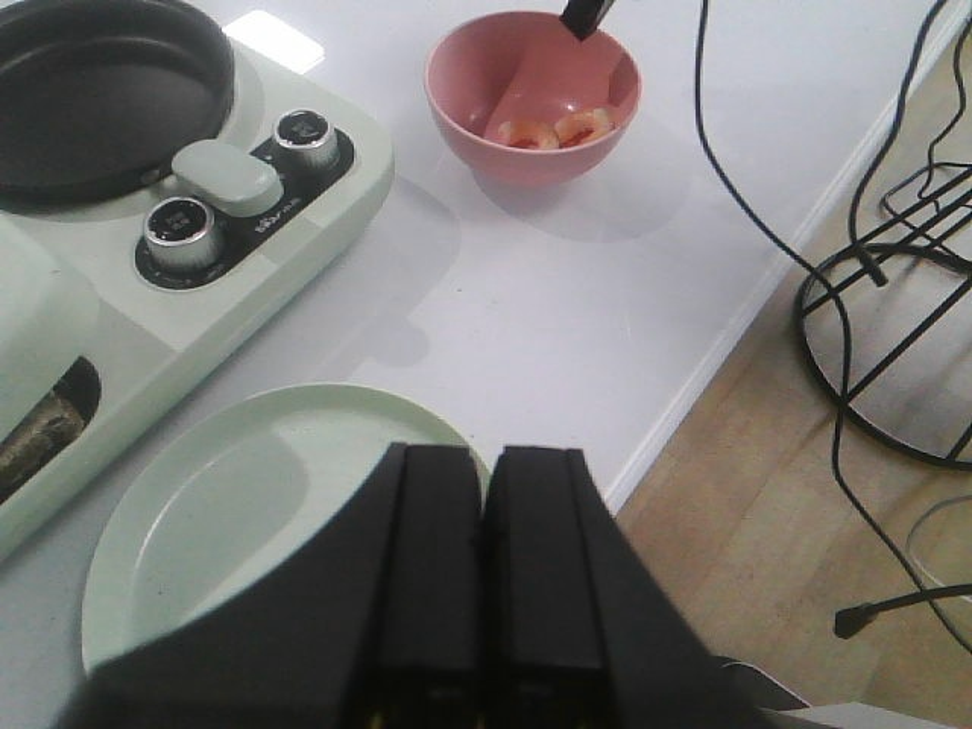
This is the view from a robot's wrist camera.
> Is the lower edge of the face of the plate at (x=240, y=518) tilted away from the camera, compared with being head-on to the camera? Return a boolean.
False
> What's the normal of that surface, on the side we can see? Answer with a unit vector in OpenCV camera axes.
(0.09, -0.49, -0.87)
